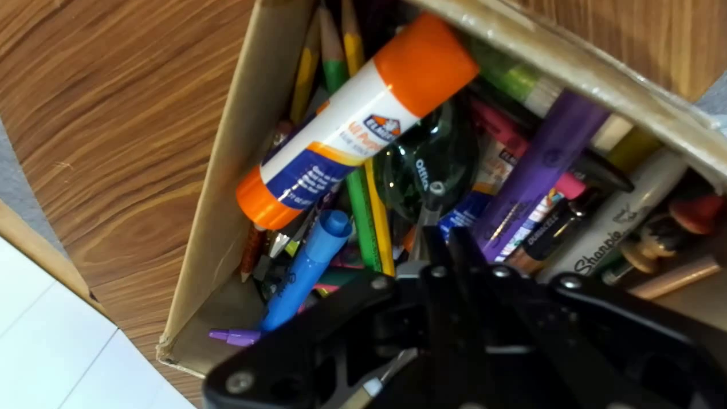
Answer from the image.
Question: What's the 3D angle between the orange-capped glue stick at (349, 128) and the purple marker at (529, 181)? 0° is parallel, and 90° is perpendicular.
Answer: 29°

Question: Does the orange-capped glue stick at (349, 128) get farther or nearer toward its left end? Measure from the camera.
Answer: Farther

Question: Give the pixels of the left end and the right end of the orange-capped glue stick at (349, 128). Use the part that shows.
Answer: (247, 216) and (456, 36)

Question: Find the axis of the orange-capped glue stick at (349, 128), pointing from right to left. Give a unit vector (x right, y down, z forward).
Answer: x=-0.73, y=0.54, z=0.43

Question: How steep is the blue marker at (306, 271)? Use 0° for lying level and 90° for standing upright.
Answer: 1°

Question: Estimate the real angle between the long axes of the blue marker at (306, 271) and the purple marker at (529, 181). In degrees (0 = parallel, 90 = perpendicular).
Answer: 9°

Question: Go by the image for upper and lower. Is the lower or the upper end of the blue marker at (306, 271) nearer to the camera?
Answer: Upper

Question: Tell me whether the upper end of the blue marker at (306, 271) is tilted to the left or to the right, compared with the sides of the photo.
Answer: Right

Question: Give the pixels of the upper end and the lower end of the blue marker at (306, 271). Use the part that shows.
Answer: (343, 212) and (266, 333)

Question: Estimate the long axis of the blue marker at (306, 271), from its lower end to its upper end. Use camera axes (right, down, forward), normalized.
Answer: x=0.45, y=-0.66, z=-0.60

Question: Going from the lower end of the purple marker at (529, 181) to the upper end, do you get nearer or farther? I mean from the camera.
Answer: Nearer

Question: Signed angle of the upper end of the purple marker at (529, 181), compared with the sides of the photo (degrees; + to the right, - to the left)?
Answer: 36

